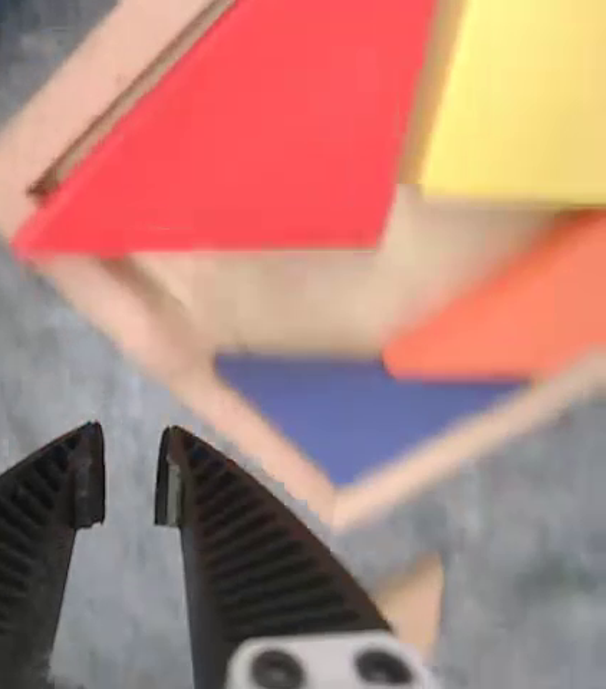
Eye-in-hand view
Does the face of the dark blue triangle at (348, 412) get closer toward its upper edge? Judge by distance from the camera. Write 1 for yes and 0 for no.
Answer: 1
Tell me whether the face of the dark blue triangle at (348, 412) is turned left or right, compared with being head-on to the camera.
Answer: right
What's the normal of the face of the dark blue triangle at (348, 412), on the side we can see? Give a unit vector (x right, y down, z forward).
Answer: x=0.18, y=0.53, z=-0.83
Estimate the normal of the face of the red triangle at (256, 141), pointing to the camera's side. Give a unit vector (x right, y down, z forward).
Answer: x=0.20, y=0.54, z=-0.82
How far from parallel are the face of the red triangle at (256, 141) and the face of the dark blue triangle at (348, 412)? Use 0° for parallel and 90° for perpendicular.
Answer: 1°
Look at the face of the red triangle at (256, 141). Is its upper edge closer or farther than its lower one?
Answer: closer
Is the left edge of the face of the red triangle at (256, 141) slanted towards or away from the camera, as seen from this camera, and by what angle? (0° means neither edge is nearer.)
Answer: 9° towards
